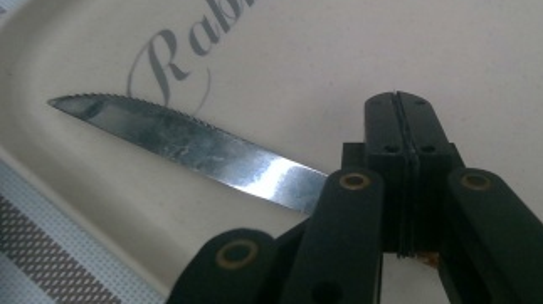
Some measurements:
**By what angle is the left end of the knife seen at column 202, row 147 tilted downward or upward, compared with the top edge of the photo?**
23 degrees upward

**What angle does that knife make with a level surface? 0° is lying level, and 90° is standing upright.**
1 degree

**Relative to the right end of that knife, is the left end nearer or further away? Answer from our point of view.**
further away

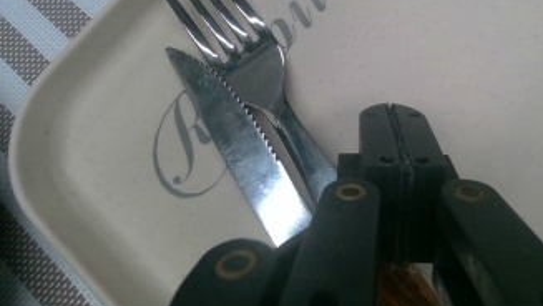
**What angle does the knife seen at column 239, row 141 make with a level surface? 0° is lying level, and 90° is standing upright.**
0 degrees

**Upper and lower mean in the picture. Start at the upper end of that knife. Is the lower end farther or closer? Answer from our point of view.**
closer

